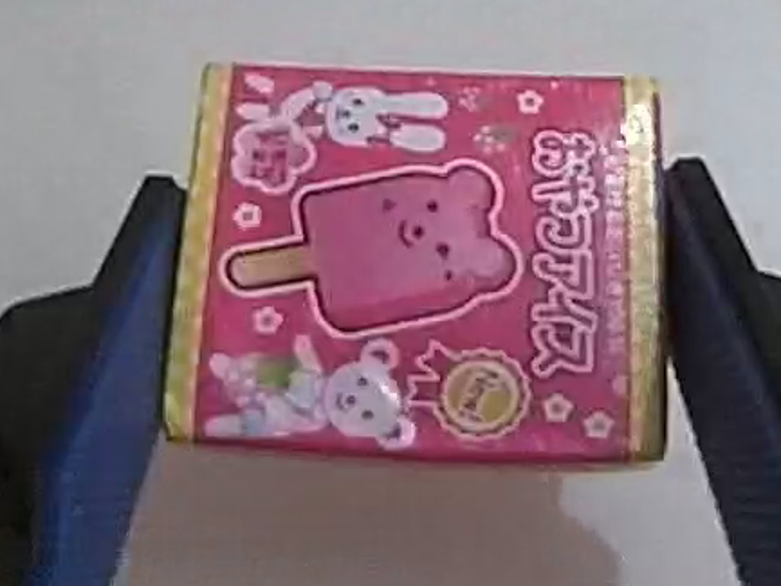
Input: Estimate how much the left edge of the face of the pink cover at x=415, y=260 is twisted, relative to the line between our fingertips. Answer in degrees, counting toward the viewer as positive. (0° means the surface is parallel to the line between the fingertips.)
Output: -3
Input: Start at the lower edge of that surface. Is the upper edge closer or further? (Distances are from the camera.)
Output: further
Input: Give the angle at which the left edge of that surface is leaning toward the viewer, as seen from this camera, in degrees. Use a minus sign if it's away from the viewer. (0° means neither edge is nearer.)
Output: -3
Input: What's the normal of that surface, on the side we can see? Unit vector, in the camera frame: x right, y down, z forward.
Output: (-0.07, -0.25, -0.97)
